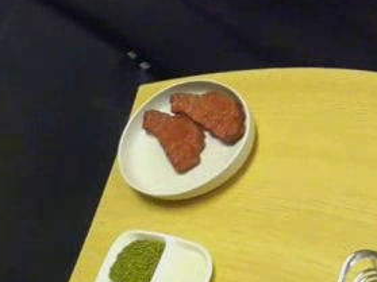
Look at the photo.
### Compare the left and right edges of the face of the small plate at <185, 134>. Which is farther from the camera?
left

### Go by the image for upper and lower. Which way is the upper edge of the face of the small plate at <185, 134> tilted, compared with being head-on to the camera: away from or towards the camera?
away

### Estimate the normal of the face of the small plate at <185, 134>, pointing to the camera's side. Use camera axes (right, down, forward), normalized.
(-0.62, -0.40, -0.67)

